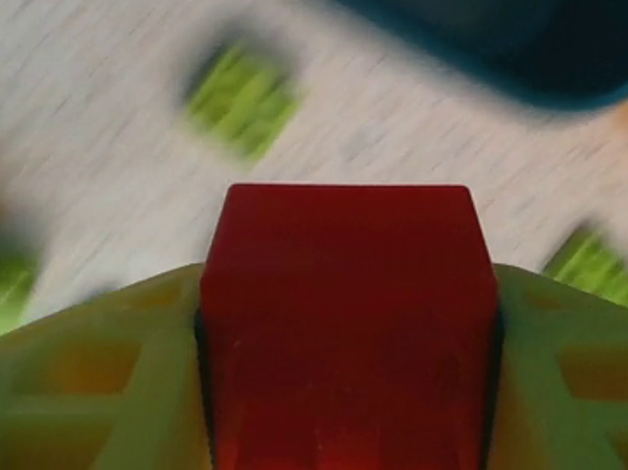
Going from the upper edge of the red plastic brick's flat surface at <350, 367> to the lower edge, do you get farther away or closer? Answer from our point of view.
Farther away
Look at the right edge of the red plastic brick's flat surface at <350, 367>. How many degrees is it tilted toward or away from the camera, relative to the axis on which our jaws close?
Away by 1 deg
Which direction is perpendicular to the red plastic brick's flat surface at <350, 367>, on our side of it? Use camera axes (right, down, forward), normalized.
x=-0.03, y=0.40, z=-0.91
